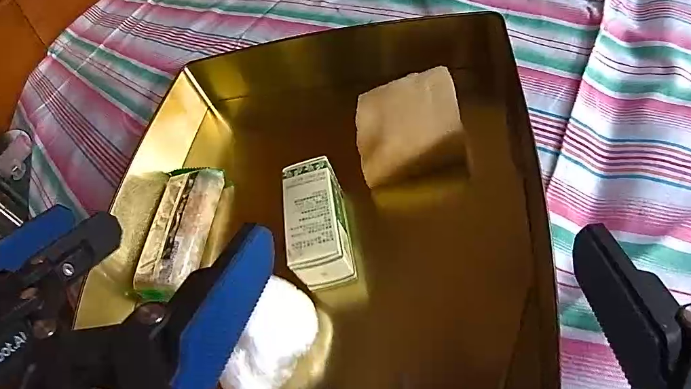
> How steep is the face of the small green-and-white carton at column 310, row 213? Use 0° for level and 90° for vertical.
5 degrees
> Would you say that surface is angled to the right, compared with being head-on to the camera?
no
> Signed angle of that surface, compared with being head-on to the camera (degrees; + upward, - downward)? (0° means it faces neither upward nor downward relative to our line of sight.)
34
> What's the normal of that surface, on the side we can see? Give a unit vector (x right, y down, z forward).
x=-0.25, y=-0.57, z=-0.78
